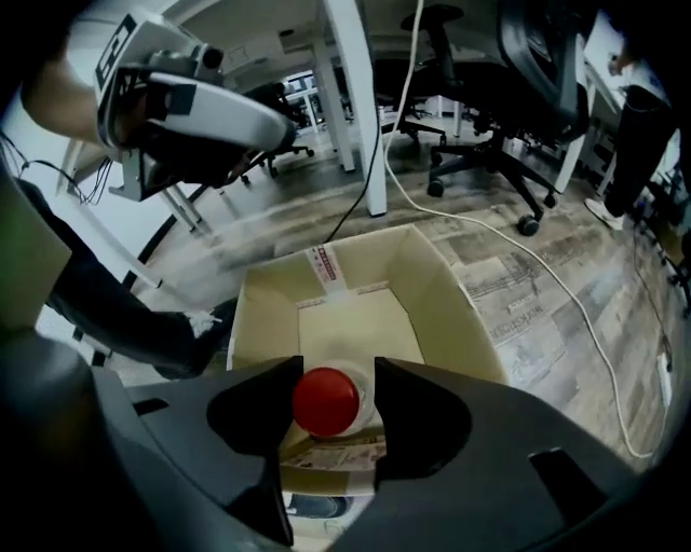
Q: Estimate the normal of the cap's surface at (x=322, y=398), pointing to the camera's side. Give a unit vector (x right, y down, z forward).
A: [0.02, -0.40, -0.92]
